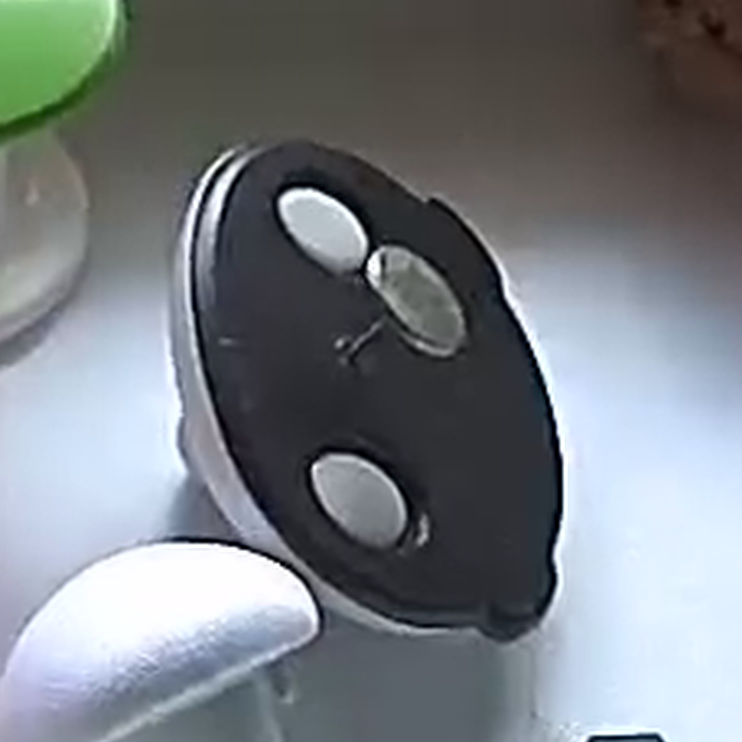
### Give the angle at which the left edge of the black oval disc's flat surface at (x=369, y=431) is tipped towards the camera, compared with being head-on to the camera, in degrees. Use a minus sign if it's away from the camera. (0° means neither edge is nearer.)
42

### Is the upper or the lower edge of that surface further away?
The upper edge.

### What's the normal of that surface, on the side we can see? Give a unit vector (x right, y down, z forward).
x=0.61, y=-0.41, z=-0.67

